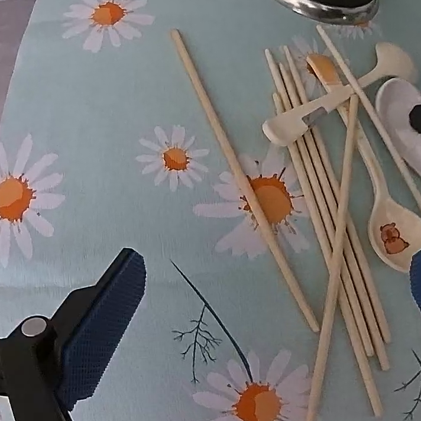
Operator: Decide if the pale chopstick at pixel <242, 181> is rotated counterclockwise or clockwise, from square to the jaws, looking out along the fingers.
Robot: CCW
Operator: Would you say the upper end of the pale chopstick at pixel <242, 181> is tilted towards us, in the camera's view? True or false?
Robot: false
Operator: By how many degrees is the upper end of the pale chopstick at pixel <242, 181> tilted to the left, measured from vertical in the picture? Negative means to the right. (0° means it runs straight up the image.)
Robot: 25
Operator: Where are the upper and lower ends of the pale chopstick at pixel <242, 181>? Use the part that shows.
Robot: <173, 28> and <317, 331>
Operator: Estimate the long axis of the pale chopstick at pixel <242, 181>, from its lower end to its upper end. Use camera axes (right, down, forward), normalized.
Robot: x=-0.39, y=-0.89, z=0.22
